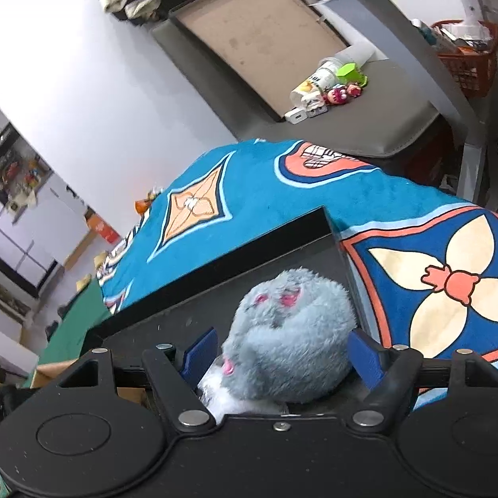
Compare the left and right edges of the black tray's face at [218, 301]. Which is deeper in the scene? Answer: Left
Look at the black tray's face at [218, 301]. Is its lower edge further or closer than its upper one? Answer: Closer
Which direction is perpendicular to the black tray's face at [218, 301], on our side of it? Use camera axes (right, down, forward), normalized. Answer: (-0.57, -0.56, -0.60)
